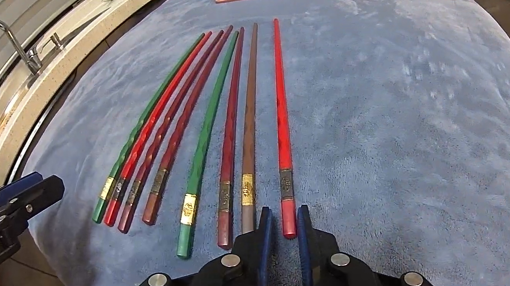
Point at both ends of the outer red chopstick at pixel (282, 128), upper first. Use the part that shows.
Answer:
(276, 18) and (290, 239)
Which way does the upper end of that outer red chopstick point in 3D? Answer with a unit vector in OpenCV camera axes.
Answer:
[0.02, -0.81, 0.58]
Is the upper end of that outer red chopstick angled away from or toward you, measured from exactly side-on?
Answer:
Away
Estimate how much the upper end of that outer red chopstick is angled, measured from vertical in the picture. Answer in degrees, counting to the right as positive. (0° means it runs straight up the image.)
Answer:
-4
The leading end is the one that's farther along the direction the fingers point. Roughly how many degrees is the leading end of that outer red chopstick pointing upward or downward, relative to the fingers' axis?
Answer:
Up by 43 degrees
